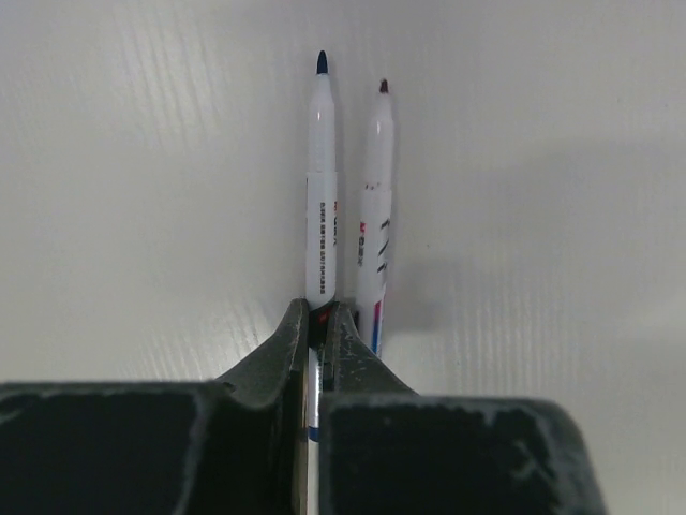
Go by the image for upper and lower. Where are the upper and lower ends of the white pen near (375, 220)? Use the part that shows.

(383, 79) and (367, 353)

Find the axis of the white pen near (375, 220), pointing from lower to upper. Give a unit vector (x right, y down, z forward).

(0.05, -0.98, -0.18)

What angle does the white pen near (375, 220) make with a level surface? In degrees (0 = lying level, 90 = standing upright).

4 degrees.

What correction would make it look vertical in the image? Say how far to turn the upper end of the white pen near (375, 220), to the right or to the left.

Turn it 3 degrees left.

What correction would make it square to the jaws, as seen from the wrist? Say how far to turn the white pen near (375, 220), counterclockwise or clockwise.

Turn it 4 degrees CCW.

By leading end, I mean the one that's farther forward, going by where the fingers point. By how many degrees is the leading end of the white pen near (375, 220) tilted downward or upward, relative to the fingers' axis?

51 degrees up.

